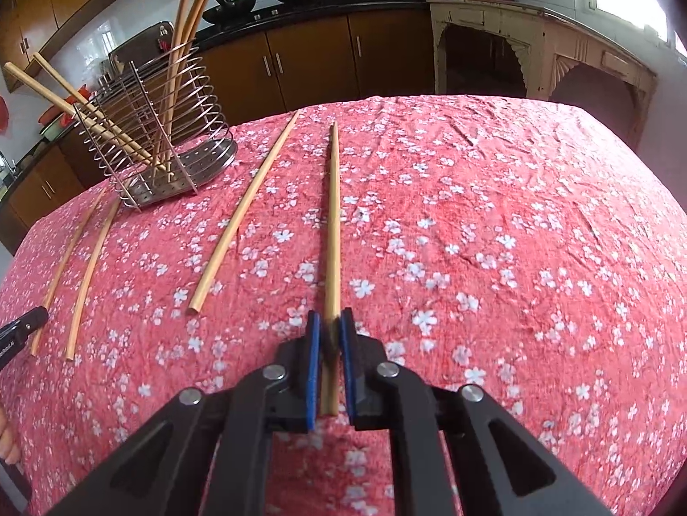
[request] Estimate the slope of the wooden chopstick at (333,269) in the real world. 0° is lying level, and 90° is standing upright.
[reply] 1°
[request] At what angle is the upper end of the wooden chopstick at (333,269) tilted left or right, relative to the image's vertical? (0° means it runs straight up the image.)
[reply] right by 1°
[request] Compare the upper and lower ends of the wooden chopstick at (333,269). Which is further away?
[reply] upper
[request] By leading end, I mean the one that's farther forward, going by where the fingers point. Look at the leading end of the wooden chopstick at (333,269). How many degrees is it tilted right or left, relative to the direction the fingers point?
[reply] right by 2°
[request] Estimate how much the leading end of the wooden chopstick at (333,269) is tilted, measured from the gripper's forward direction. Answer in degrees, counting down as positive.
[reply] -35
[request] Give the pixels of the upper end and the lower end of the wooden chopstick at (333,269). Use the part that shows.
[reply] (335,122) and (330,415)
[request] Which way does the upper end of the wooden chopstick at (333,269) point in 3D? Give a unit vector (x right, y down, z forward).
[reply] (-0.01, -0.77, 0.63)
